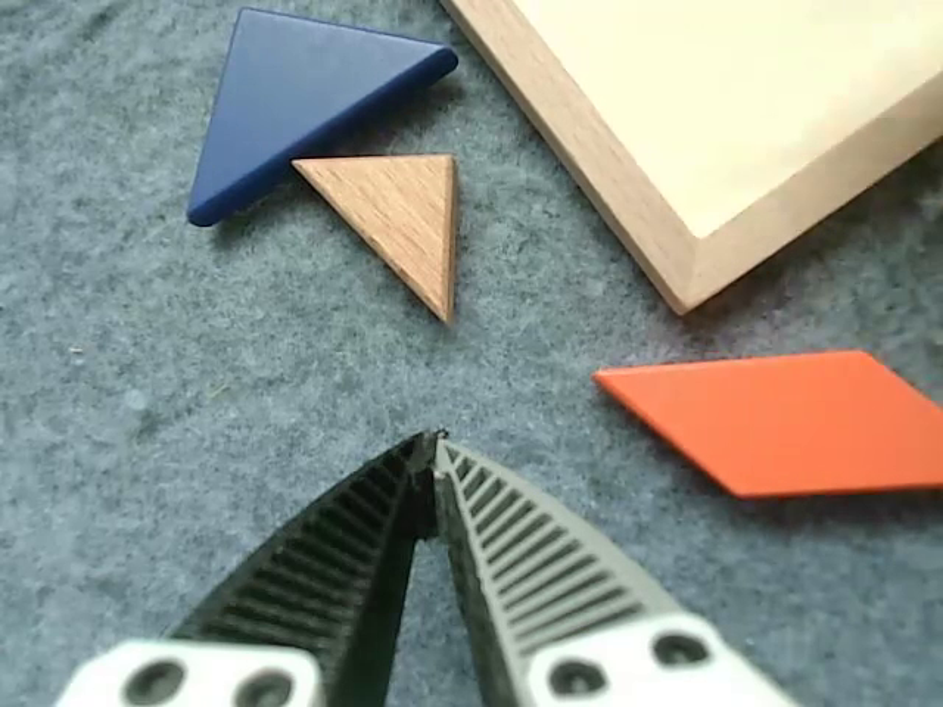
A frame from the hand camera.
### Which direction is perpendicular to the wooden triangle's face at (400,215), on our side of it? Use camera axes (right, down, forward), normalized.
[-0.14, -0.11, -0.98]

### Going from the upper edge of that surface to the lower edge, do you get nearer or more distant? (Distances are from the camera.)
nearer

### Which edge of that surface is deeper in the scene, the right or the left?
left

